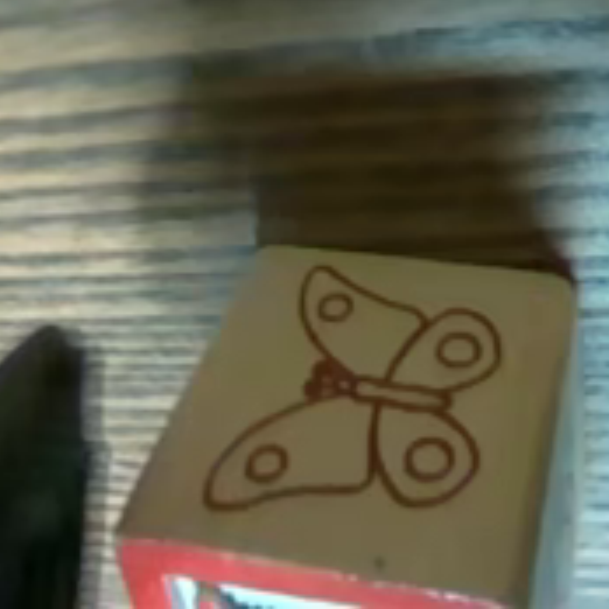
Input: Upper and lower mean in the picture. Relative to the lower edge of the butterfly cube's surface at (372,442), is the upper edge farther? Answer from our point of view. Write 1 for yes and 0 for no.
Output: 1
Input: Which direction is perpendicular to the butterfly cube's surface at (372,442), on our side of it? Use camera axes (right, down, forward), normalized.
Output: [-0.12, -0.70, -0.70]
